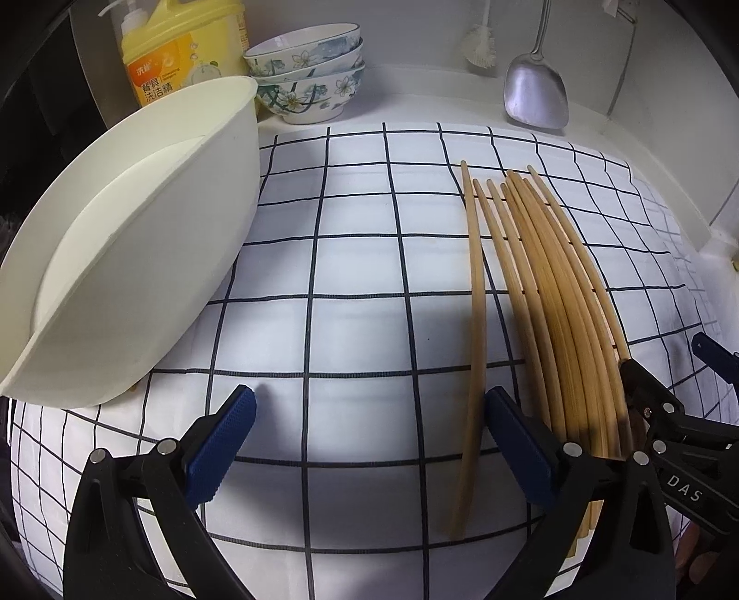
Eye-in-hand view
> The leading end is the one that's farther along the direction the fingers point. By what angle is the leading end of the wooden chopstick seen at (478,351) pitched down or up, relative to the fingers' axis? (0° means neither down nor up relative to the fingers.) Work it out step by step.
Ends: upper (465,161); lower (456,540)
Axis, lower to upper (right, down, forward): (0.17, -0.85, 0.49)
Fingers: (-0.01, -0.23, 0.97)
Result: 46° up
